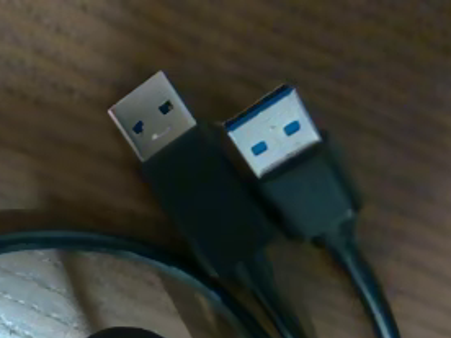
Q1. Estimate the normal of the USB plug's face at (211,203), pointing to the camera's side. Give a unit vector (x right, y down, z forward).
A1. (0.31, 0.09, -0.95)

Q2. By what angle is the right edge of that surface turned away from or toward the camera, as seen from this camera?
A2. away by 17 degrees

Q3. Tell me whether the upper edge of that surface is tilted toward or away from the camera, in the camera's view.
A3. toward

